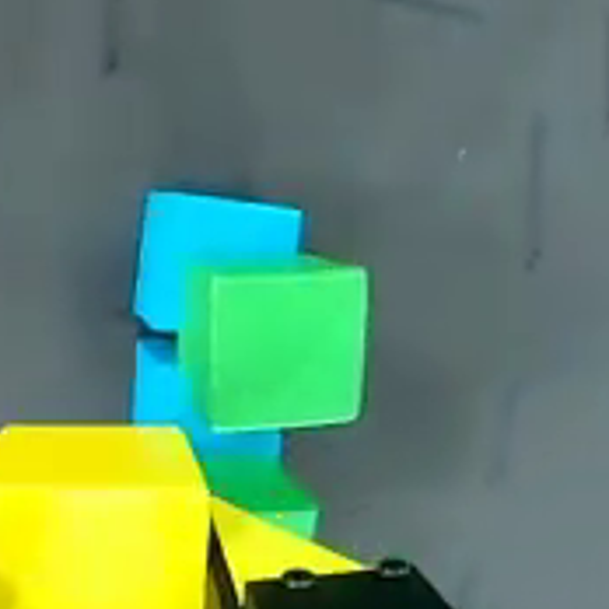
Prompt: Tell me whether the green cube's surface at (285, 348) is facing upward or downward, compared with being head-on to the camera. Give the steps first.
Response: Normal (right, down, forward): x=0.34, y=0.17, z=-0.93
Result: Down.

